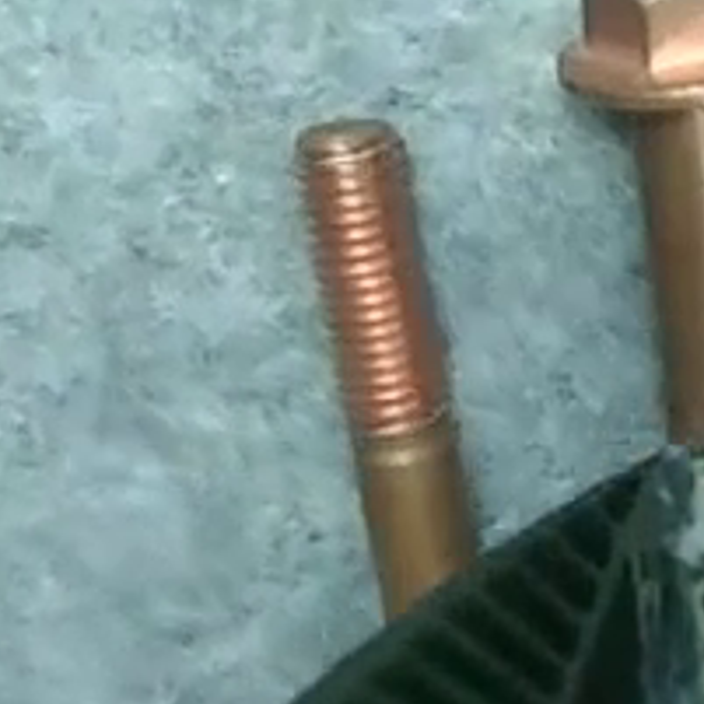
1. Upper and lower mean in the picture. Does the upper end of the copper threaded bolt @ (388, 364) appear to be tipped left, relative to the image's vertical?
yes
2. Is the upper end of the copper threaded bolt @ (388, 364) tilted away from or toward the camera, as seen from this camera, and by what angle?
19° toward
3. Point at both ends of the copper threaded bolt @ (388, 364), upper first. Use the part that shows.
(340, 120) and (436, 608)
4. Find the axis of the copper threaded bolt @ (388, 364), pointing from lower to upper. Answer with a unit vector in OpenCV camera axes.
(-0.19, -0.93, -0.31)
